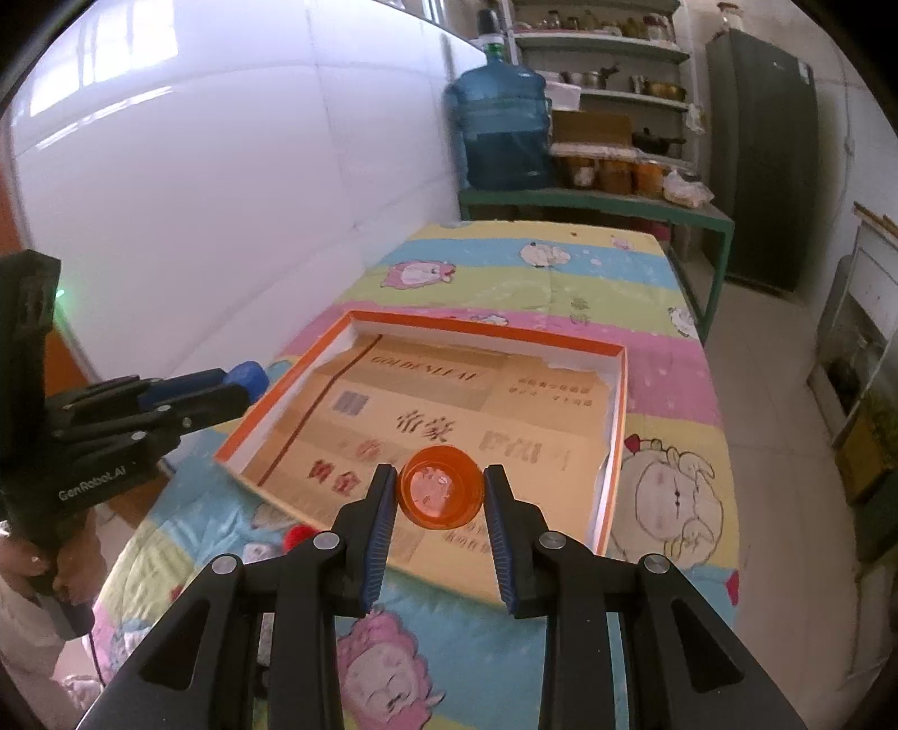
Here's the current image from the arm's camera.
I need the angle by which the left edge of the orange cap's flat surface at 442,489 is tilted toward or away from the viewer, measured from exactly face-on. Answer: 6° toward the viewer
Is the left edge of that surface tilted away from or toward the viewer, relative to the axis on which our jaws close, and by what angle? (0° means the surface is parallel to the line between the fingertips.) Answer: 6° toward the viewer
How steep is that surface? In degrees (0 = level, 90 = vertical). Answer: 27°
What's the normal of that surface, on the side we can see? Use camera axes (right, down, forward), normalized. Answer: [0.13, -0.45, -0.88]
